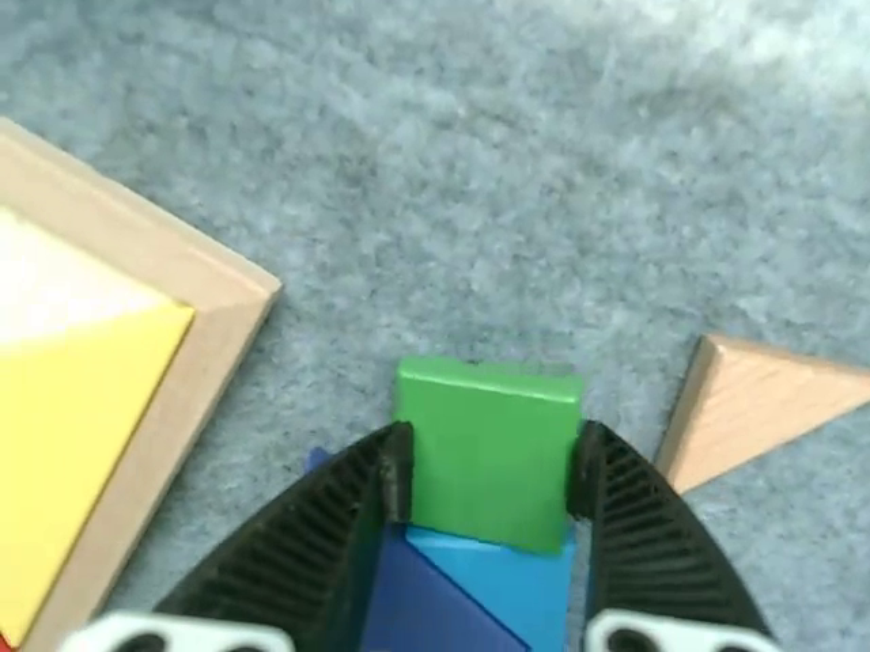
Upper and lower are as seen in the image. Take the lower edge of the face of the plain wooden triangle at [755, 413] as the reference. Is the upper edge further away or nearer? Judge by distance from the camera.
nearer
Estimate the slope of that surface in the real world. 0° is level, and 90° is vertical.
9°
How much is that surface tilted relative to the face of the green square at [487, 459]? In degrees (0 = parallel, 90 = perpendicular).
14°
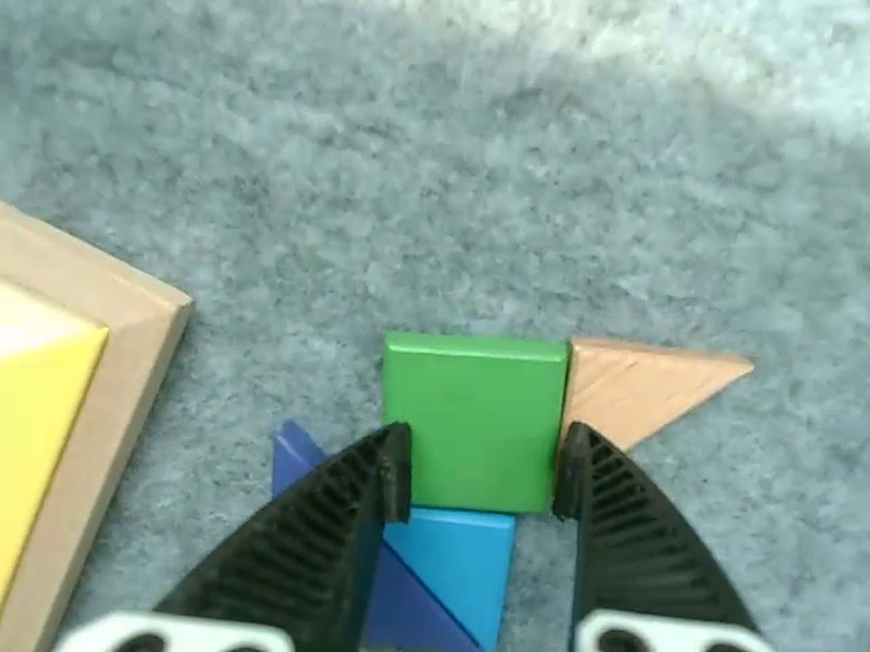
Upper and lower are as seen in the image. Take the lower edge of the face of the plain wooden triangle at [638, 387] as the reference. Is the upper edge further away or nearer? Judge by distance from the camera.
nearer
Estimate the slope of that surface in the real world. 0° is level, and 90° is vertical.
5°
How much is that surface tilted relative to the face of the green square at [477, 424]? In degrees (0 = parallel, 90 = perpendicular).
4°
